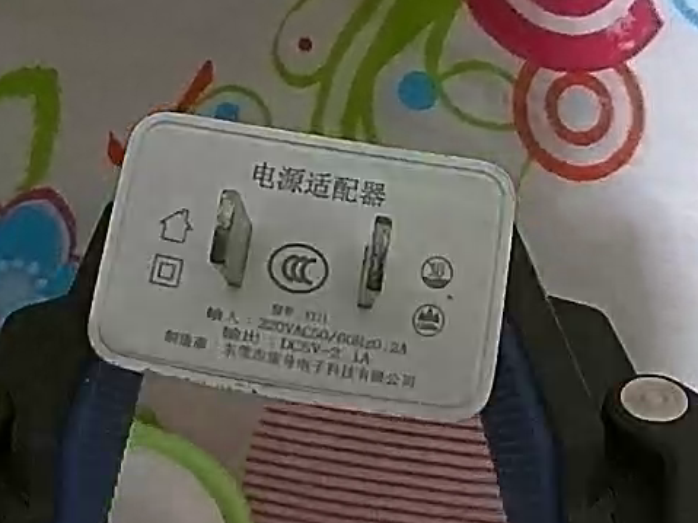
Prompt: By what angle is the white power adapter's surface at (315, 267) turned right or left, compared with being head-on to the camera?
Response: Left by 3 deg

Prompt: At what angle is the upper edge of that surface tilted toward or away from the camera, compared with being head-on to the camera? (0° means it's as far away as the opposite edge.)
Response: Away from the camera by 6 deg

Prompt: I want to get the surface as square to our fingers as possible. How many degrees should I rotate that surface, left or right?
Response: Turn it right by 5 deg

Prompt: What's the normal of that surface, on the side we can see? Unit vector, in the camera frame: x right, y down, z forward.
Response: [-0.01, -0.12, -0.99]

